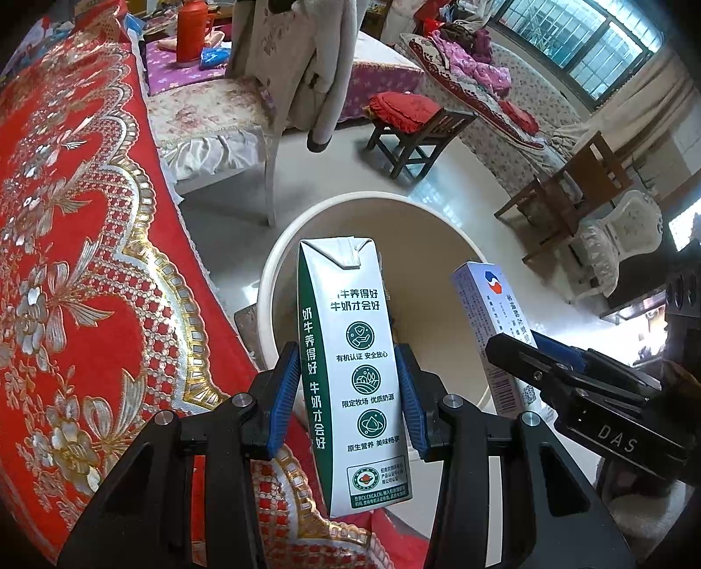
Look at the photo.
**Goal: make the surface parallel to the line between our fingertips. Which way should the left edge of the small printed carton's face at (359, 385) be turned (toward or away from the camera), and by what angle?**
Turn it away from the camera by 11°.

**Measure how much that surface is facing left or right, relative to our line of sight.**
Right by 14°.

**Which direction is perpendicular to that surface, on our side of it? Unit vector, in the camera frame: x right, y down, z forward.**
[0.21, -0.39, -0.90]

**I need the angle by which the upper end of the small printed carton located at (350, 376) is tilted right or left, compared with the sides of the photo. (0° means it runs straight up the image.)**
Left by 8°.

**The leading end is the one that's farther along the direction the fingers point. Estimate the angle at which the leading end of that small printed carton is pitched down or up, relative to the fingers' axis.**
Up by 53°.

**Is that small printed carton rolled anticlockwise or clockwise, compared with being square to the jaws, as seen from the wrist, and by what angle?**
Anticlockwise by 9°.

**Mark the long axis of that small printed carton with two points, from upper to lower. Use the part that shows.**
(333, 235) and (369, 513)

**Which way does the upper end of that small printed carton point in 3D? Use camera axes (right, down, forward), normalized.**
[-0.13, -0.92, 0.37]

